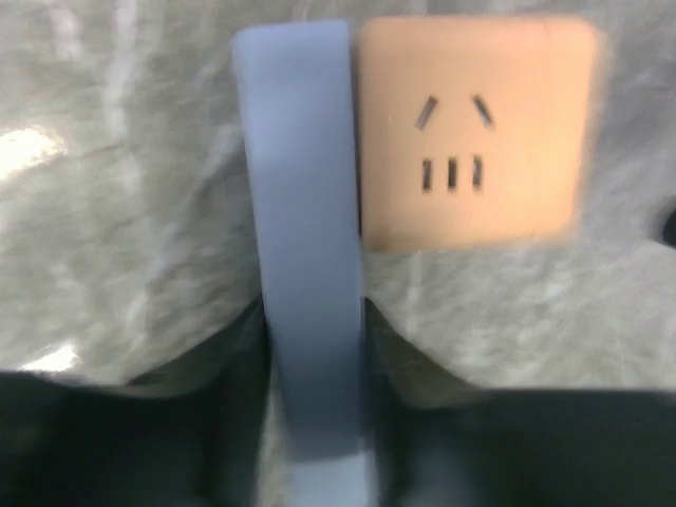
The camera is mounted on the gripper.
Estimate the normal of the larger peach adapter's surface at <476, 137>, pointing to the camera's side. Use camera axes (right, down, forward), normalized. [0.15, 0.31, -0.94]
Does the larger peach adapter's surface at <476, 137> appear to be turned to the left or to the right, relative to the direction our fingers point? right
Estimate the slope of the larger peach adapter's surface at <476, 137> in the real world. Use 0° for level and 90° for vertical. 16°
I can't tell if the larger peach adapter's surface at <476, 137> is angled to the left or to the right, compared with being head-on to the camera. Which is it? right
